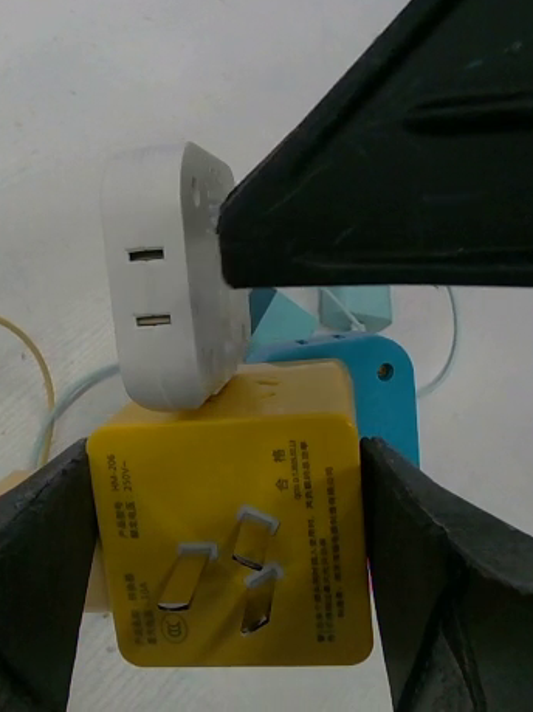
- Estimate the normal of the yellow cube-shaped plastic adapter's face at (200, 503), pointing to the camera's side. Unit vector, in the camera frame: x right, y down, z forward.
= x=-0.09, y=0.15, z=-0.98
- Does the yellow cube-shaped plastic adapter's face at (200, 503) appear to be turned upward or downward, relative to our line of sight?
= Down.
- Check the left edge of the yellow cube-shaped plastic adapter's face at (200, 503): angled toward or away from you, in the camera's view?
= Away.
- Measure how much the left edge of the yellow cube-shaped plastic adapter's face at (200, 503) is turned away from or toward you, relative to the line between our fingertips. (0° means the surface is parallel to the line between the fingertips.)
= 6 degrees away.
